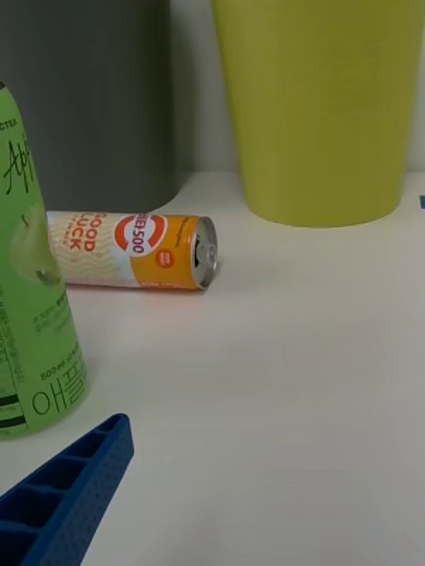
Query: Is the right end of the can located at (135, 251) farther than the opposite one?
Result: No
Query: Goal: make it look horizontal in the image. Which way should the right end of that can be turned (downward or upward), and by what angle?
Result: Turn it 4° upward
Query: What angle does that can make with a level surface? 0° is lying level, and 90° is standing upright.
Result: 2°
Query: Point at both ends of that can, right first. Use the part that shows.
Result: (217, 257) and (44, 244)
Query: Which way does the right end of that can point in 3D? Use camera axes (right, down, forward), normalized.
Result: x=0.96, y=0.08, z=-0.28
